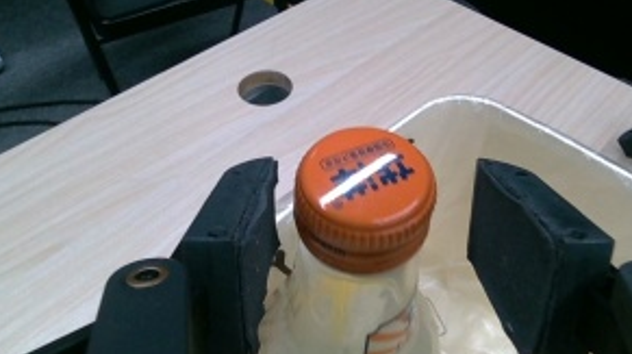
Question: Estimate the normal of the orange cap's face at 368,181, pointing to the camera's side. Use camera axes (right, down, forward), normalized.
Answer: [-0.03, -0.72, -0.69]

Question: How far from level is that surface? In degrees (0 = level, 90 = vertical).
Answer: 7 degrees

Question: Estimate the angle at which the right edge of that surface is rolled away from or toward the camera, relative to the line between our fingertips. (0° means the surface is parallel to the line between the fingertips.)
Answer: 0 degrees

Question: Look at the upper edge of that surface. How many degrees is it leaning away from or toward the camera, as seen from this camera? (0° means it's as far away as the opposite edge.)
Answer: 46 degrees away

